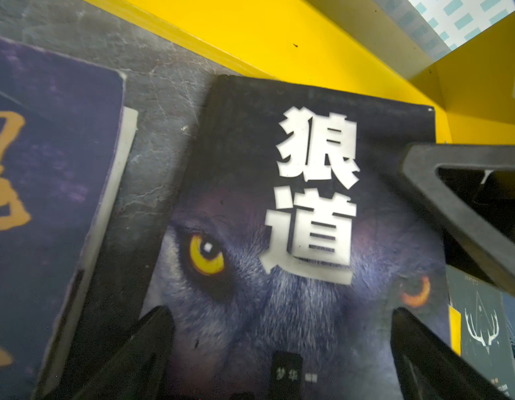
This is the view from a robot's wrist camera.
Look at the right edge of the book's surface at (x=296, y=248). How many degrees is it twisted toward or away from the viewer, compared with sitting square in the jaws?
Away by 5°
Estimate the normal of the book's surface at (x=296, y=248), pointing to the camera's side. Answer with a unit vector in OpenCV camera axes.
(0.01, -0.30, -0.95)
